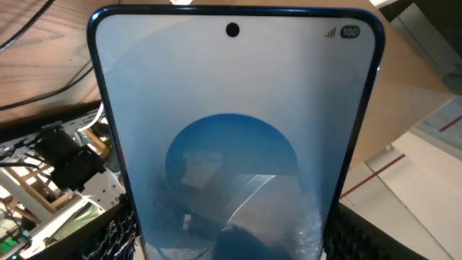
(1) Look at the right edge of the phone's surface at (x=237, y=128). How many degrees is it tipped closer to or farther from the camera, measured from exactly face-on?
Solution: Closer to the camera by 2°
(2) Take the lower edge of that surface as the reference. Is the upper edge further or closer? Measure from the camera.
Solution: Closer
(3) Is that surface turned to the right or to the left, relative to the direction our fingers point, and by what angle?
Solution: To the left by 3°
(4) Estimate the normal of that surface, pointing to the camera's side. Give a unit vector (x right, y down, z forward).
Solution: [-0.06, 0.41, -0.91]
